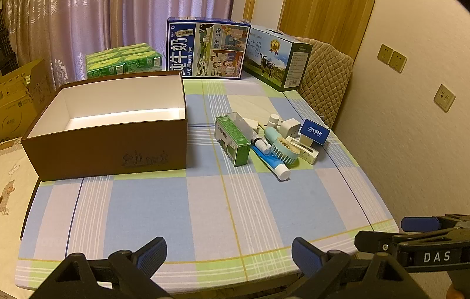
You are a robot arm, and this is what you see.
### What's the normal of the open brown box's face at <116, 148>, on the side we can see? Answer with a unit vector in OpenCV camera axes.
(0.24, 0.64, -0.73)

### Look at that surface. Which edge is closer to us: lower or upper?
upper

